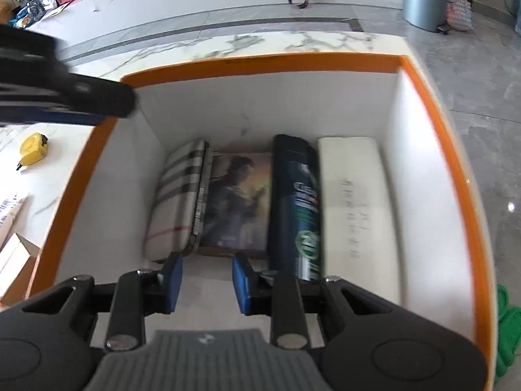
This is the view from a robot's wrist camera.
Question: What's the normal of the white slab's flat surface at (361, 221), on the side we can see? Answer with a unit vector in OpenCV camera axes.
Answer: [-0.06, -0.49, -0.87]

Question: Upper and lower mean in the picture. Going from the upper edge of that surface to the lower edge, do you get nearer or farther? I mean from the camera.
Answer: nearer

